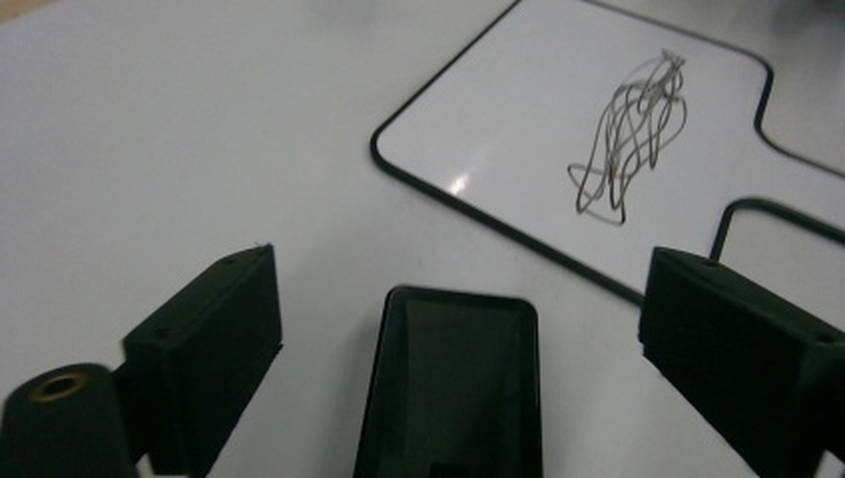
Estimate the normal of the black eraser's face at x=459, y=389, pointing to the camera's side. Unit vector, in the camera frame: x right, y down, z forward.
[-0.01, -0.53, -0.85]
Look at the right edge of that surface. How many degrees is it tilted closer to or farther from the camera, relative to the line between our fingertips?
Closer by 1 degree
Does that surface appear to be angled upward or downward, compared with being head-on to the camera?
Up
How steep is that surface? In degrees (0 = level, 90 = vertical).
2 degrees
